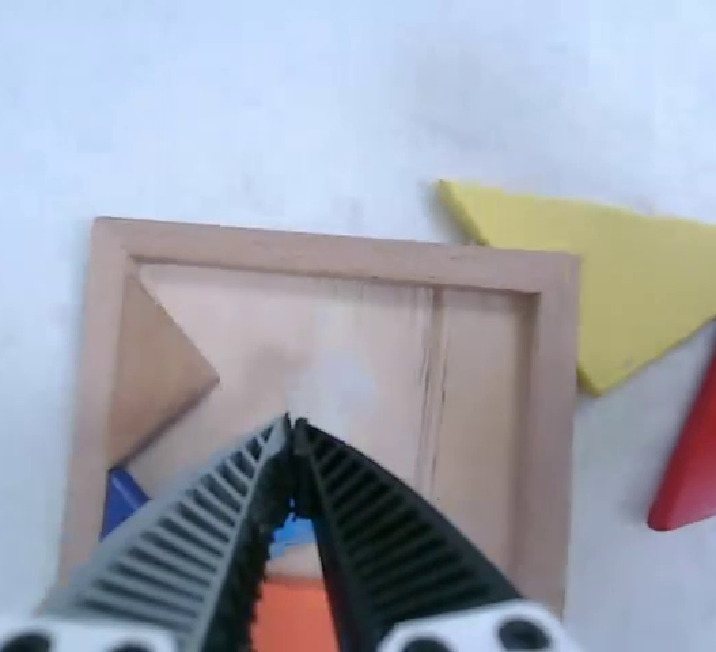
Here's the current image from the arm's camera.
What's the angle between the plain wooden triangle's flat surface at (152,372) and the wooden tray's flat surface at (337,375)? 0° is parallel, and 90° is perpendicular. 1 degree
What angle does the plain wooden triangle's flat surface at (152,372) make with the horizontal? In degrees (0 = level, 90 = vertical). 1 degree
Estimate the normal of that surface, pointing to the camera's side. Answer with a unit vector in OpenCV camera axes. x=-0.01, y=-0.10, z=-1.00
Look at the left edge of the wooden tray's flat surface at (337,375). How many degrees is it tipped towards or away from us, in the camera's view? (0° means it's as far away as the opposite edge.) away by 3 degrees
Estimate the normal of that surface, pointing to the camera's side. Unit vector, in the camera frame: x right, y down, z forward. x=-0.02, y=-0.08, z=-1.00
